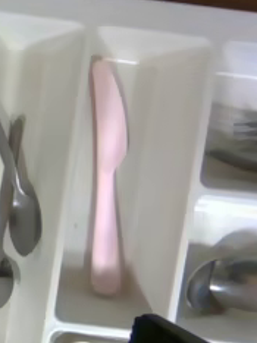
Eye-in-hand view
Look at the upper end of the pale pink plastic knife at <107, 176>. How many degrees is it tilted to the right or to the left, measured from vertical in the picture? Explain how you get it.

Ends: upper <109, 58>; lower <104, 294>
Result: Right by 1 degree

